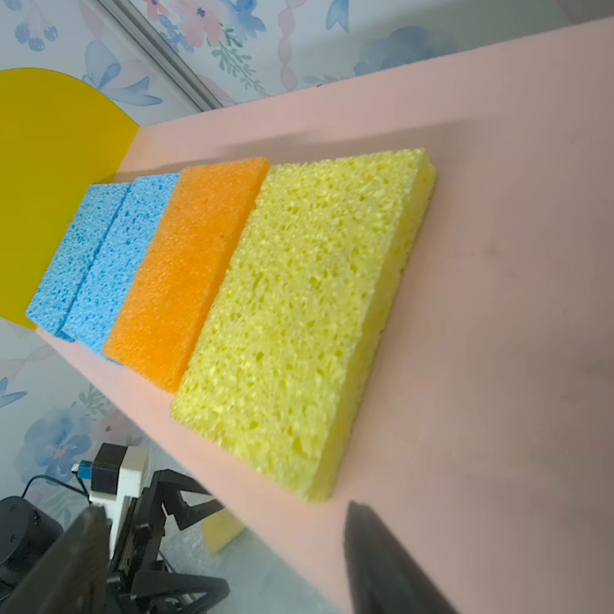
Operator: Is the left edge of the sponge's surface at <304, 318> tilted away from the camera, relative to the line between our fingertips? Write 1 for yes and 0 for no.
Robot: 1
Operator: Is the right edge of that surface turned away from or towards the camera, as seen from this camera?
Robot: towards the camera
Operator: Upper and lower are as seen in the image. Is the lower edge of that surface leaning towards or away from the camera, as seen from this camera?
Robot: towards the camera
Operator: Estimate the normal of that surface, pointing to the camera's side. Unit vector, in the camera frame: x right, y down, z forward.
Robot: (-0.50, -0.38, -0.78)
